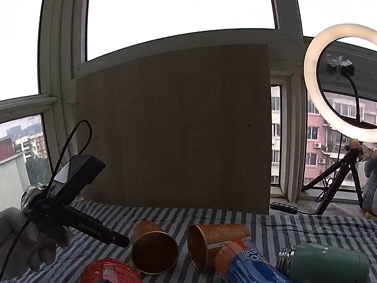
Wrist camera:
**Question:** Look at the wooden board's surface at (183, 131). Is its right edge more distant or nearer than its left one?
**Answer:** Nearer.

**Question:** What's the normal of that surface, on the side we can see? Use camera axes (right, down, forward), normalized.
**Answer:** [-0.31, 0.03, -0.95]

